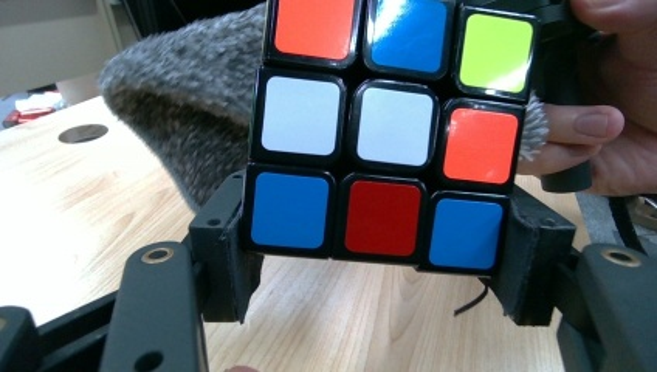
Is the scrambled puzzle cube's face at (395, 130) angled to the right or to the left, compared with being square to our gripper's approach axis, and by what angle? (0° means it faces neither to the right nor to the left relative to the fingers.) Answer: Right by 3 degrees.
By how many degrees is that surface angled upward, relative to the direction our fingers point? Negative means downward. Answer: 12
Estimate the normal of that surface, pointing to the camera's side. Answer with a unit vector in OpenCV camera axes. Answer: [0.06, 0.12, -0.99]
